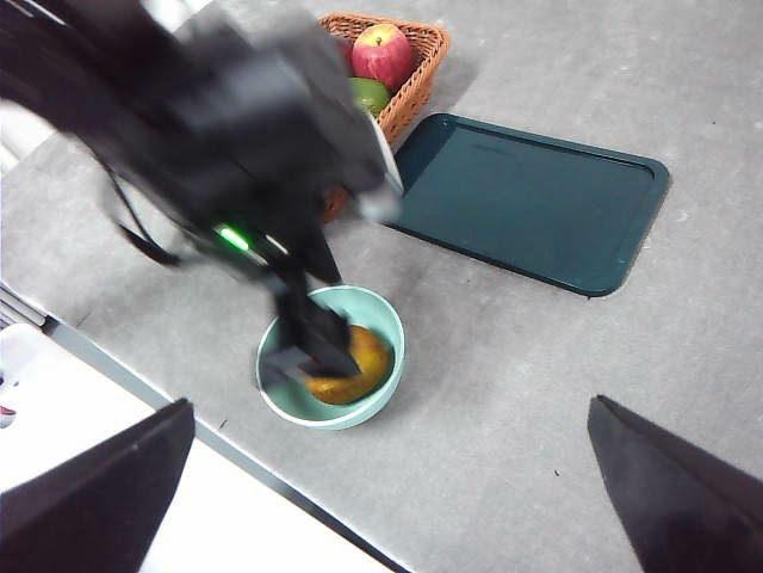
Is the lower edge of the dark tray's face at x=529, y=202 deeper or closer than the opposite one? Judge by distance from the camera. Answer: closer
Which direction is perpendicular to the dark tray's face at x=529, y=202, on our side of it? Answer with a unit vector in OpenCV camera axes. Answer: [-0.22, -0.55, -0.81]
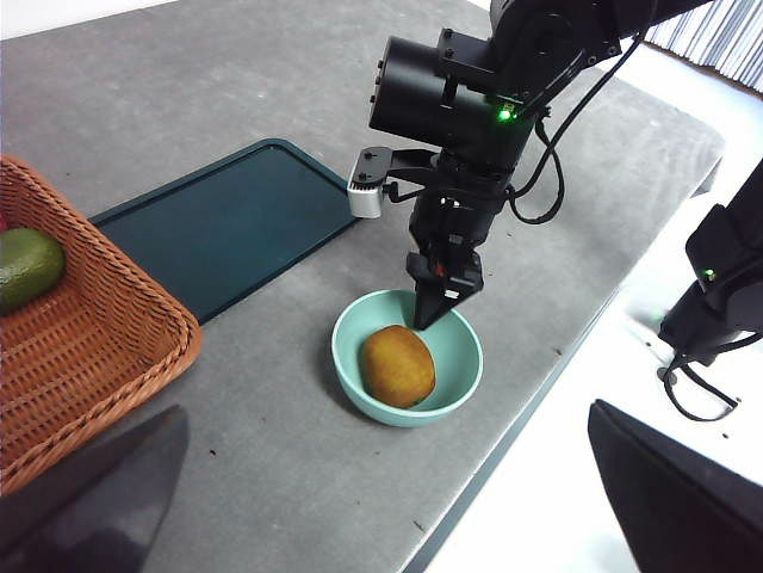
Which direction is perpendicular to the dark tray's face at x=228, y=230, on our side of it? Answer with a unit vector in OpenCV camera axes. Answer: [0.16, -0.65, -0.74]
